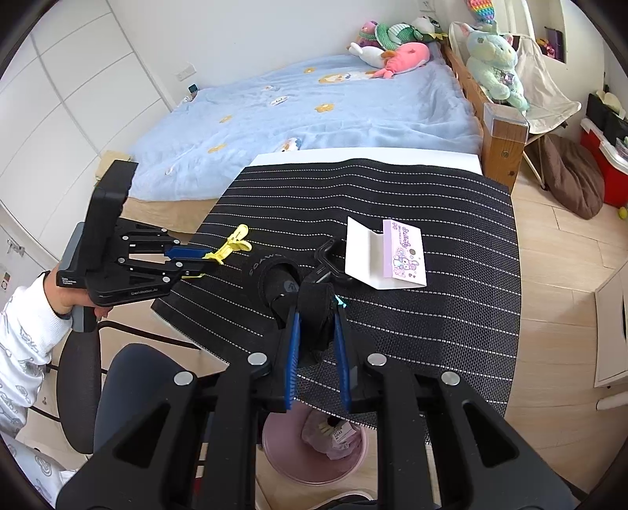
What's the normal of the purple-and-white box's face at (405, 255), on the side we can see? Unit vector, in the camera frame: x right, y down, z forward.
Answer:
(0.15, -0.49, -0.86)
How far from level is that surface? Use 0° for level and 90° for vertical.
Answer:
27 deg
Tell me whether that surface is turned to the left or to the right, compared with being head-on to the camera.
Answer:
right
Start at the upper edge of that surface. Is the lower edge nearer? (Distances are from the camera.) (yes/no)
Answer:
yes
